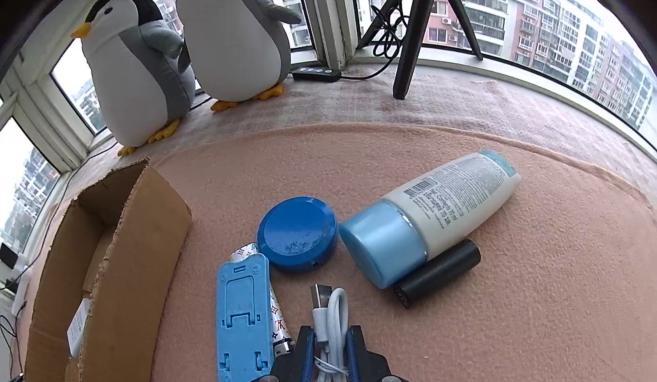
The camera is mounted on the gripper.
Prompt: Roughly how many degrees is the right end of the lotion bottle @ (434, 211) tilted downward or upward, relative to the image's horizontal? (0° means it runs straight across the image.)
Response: 33 deg up

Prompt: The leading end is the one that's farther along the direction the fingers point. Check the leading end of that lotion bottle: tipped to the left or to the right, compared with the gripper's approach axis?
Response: right

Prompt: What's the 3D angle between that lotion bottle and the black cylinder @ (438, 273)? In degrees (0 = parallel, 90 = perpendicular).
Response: 6 deg

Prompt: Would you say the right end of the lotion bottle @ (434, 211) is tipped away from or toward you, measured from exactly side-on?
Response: away

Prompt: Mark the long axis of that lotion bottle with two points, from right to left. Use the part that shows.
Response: (510, 160) and (355, 262)

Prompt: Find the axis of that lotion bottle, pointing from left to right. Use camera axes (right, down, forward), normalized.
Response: x=0.84, y=-0.47, z=0.29

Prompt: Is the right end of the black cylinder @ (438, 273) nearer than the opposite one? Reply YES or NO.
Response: NO

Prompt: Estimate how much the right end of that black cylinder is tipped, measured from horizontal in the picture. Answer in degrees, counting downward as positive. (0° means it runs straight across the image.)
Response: -33

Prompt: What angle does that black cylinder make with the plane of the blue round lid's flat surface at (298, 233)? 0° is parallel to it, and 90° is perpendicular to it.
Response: 0 deg

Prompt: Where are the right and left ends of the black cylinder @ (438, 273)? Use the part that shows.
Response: (477, 246) and (398, 298)

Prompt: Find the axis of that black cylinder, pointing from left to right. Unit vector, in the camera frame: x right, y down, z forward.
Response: x=0.88, y=-0.44, z=0.19

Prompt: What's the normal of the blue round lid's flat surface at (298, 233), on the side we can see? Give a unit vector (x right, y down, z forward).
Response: x=-0.15, y=-0.65, z=-0.75

